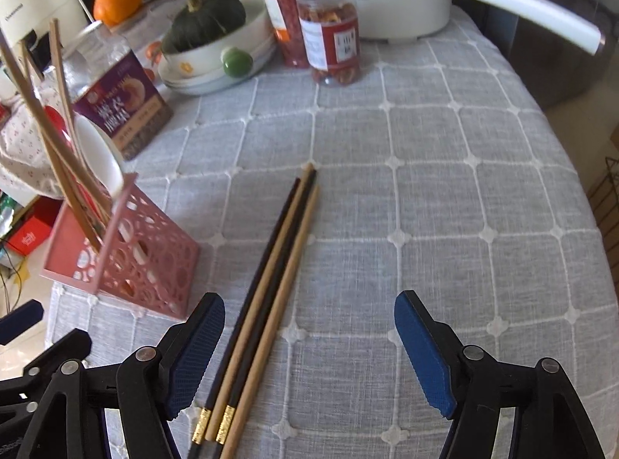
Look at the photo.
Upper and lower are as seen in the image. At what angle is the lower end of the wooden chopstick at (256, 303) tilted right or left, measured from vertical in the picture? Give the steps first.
Ends: lower (207, 440); upper (310, 164)
Result: Left by 21 degrees
